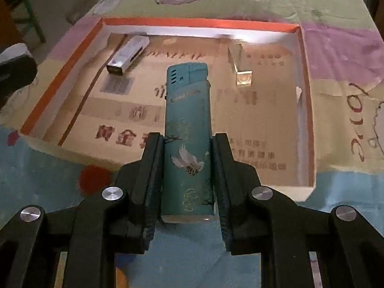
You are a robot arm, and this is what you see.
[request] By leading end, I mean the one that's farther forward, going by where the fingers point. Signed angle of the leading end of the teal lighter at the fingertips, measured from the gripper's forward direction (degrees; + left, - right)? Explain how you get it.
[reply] Ends: upper (187, 62); lower (188, 221)
Axis, lower to upper (right, down, forward): [-0.01, -0.89, 0.46]
Fingers: [-0.01, -0.50, 0.86]
Result: 1
